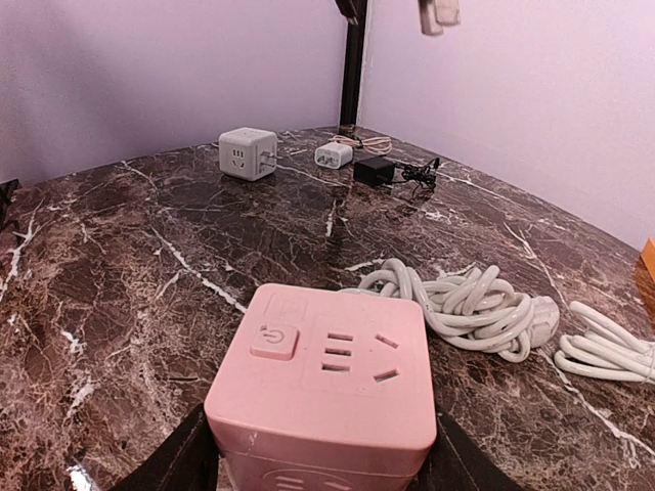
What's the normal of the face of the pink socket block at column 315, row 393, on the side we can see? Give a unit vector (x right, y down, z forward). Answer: (0.07, -0.86, -0.50)
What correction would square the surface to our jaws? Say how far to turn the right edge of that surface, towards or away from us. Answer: turn it 4 degrees towards us
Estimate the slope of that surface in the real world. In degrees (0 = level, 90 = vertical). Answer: 1 degree
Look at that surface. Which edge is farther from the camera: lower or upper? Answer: the upper edge
